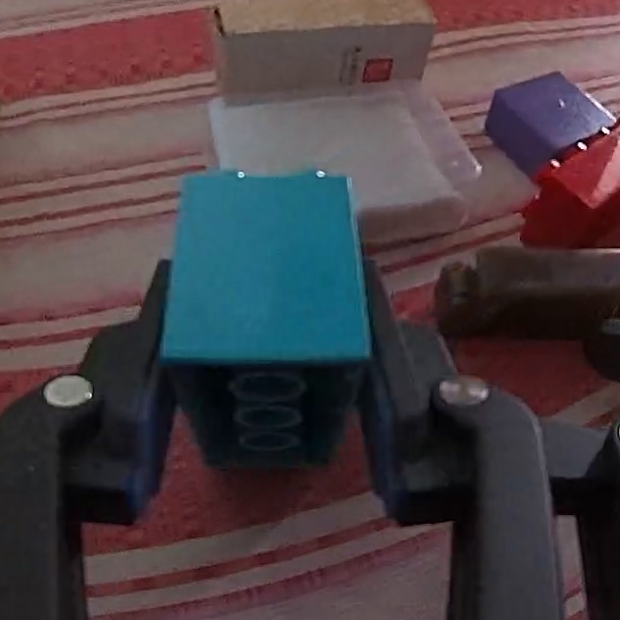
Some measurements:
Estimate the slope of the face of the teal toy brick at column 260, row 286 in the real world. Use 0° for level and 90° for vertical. 1°
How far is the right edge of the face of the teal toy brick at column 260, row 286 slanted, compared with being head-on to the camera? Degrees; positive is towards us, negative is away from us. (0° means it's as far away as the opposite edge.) -1
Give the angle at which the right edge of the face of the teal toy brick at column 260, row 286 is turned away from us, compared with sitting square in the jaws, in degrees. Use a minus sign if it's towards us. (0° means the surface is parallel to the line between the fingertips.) 0
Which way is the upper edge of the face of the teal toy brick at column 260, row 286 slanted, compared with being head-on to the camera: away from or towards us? Away
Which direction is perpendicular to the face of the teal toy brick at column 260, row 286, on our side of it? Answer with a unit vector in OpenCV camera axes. [0.07, -0.53, -0.84]
